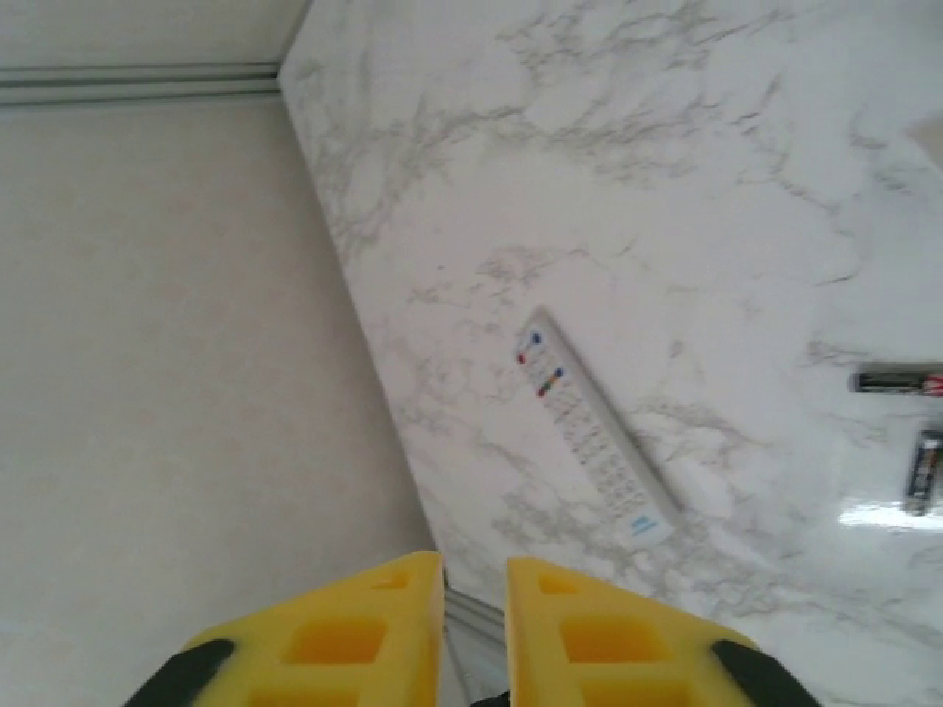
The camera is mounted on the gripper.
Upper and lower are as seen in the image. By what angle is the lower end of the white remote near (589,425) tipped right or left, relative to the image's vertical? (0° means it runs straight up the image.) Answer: right by 31 degrees
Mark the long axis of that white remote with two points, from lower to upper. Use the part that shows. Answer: (659,541) and (524,318)
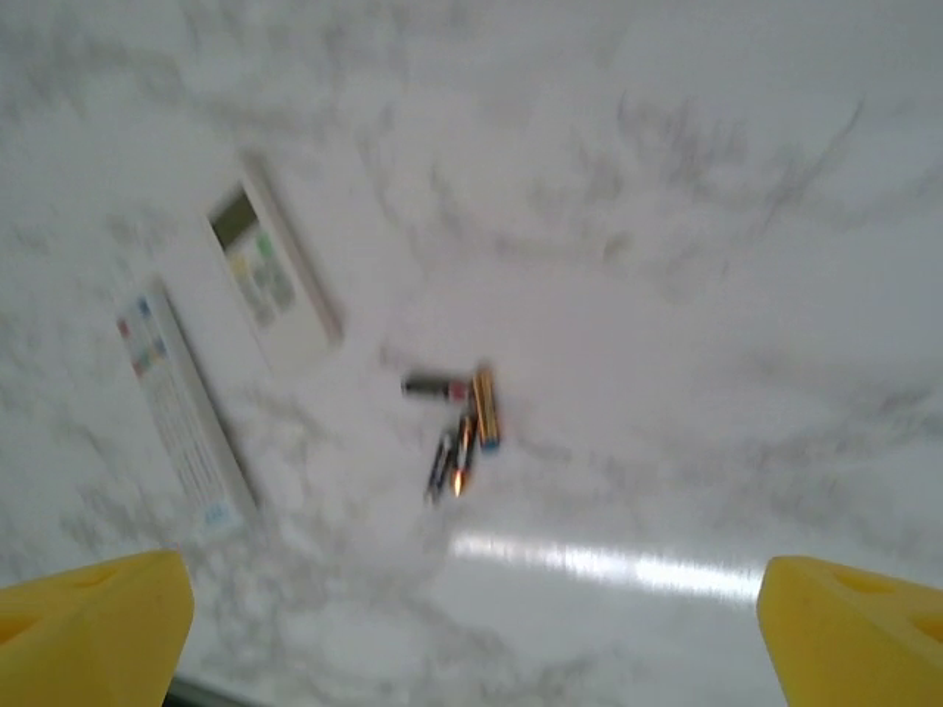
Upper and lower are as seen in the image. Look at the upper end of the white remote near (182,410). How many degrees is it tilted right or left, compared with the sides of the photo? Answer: left by 22 degrees
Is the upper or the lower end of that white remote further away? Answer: upper
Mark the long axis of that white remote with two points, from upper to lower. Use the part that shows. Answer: (133,285) and (231,531)
